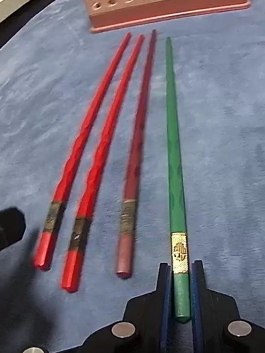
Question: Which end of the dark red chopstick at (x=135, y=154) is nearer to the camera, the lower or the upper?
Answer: The lower end.

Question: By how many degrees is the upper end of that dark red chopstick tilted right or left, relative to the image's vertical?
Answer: Right by 7°.

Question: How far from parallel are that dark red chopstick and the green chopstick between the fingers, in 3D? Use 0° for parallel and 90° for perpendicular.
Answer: 3°.

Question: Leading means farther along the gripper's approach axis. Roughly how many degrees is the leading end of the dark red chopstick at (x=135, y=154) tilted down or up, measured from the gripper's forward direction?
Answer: Up by 42°.

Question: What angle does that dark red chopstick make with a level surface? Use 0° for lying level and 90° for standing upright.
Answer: 1°.

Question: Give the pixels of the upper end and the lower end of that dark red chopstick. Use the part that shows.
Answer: (x=154, y=31) and (x=123, y=278)

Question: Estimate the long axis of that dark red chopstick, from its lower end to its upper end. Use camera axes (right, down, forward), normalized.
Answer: [0.09, -0.79, 0.60]

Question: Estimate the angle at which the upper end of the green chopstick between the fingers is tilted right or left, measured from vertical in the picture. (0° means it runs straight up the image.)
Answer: Left by 3°.

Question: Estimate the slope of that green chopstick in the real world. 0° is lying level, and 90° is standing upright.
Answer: 1°.

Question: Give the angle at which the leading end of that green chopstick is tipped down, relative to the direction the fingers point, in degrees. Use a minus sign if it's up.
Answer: -41

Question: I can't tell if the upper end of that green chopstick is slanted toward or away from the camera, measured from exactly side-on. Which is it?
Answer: Away from the camera.

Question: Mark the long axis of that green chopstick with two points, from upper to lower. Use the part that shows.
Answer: (x=168, y=38) and (x=184, y=323)

